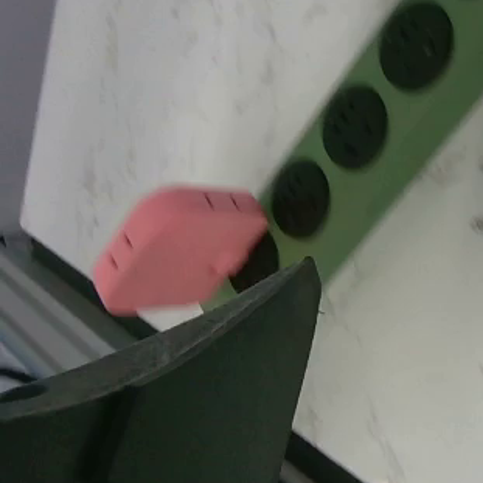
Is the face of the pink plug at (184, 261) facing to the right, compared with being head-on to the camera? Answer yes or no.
Yes
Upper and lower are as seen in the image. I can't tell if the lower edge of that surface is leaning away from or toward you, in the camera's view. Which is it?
Away
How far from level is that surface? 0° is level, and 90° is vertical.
88°
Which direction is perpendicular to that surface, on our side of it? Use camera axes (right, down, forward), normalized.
[0.41, 0.70, -0.58]
